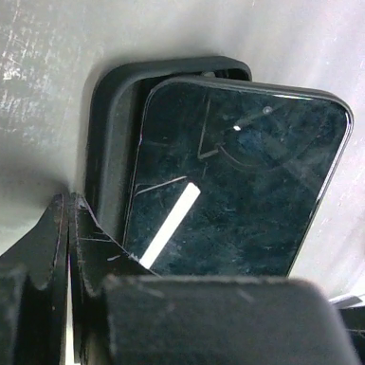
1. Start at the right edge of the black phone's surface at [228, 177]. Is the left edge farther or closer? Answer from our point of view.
Closer.
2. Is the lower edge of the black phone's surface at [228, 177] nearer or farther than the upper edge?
Farther.
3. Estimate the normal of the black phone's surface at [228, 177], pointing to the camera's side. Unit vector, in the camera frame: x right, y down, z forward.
x=0.43, y=0.46, z=-0.77
